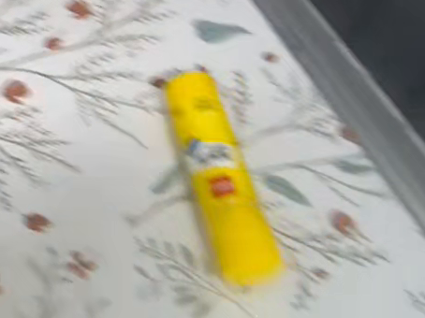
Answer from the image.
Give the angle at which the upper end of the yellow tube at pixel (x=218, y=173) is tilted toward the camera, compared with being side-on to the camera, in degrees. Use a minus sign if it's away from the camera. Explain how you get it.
Ends: upper (x=184, y=72); lower (x=256, y=283)
Axis, lower to upper (right, down, forward): x=-0.26, y=-0.85, z=0.46
Result: -27
